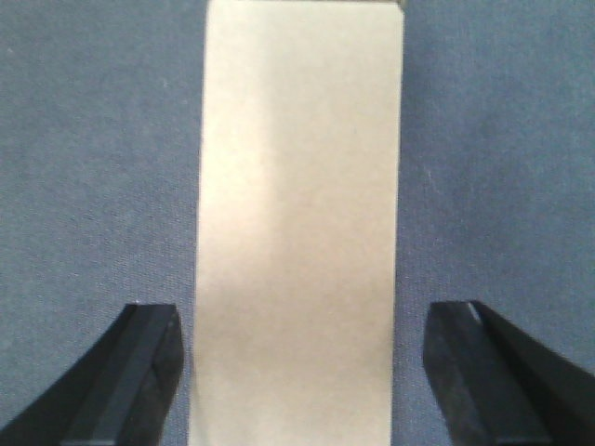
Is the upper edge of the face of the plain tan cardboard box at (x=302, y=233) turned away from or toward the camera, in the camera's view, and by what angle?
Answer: 0°
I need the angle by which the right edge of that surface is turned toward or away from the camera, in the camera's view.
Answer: 2° away
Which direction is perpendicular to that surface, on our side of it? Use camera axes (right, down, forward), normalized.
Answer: (0.03, -0.02, -1.00)
